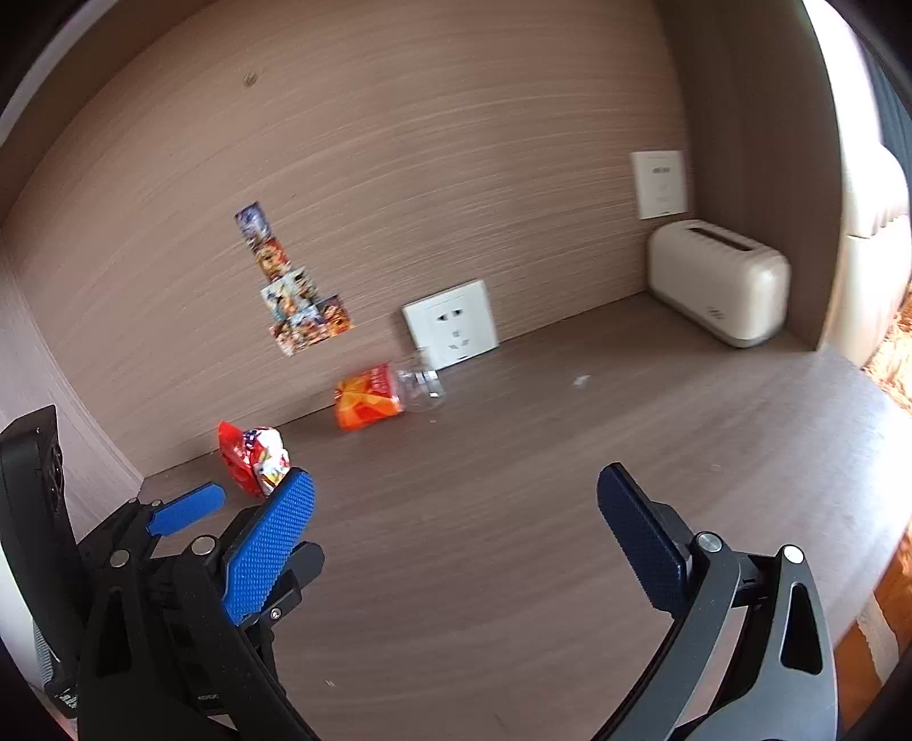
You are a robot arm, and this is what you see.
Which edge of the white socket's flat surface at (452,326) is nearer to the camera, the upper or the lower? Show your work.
Normal (right, down, forward): x=0.25, y=0.49, z=-0.83
Result: the upper edge
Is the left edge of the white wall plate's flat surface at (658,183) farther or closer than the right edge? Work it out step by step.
Normal (right, down, forward): x=0.20, y=0.52, z=-0.83
Result: closer
